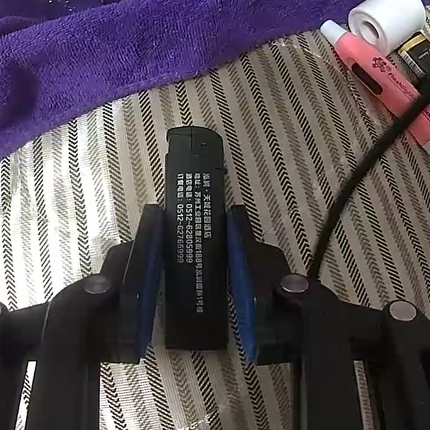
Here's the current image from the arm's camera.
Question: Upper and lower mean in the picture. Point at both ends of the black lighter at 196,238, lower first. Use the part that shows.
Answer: 197,350 and 194,126

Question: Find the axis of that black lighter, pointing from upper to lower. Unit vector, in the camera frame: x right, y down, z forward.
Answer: (0.03, 0.97, -0.22)

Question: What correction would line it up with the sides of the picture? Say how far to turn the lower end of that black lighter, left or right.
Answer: Turn it 1 deg left.

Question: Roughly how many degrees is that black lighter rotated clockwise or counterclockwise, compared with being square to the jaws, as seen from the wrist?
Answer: 1 deg counterclockwise.

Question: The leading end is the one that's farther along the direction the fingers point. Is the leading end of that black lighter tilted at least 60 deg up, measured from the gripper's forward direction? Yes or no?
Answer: No.

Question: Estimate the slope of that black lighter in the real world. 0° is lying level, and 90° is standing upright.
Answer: 1 deg.

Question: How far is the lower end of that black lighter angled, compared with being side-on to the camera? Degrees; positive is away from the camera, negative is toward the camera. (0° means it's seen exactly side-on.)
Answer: -10

